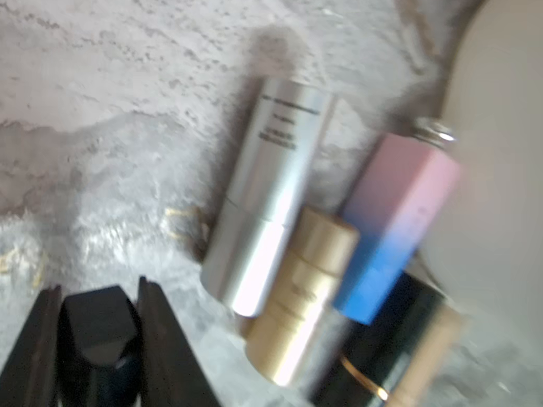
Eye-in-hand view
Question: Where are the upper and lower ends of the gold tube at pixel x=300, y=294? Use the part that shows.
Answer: x=332, y=215 and x=266, y=377

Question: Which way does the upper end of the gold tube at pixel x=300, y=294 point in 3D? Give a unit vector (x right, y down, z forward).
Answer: [0.38, -0.90, -0.22]

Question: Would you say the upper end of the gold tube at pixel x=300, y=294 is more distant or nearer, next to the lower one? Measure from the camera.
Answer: nearer

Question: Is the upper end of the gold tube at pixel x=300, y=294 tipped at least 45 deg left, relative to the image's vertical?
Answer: nope

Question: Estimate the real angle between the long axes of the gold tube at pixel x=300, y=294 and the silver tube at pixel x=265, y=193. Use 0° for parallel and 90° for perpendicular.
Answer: 3 deg

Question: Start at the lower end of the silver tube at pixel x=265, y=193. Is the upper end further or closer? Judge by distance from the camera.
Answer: closer

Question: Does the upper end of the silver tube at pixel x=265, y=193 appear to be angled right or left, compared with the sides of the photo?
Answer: right

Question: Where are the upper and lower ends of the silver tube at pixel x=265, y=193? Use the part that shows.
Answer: x=301, y=84 and x=228, y=308

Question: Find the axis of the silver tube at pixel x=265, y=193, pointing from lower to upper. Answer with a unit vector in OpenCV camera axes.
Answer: [0.35, -0.92, -0.19]

